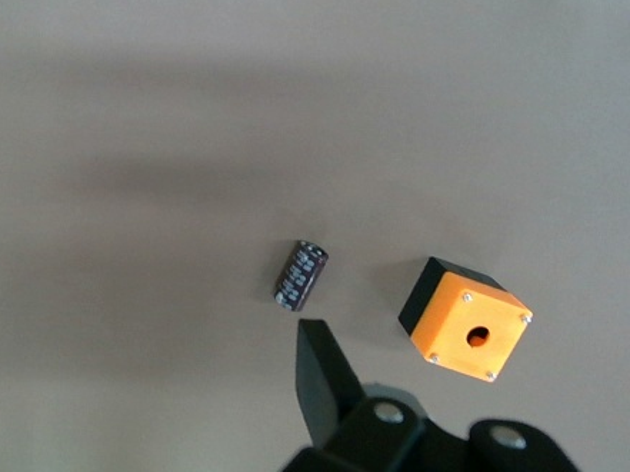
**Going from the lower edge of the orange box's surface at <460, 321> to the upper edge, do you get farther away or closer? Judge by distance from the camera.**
closer

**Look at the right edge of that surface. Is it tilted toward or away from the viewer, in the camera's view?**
away

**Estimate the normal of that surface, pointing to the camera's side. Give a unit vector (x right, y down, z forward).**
(0.23, 0.40, -0.89)

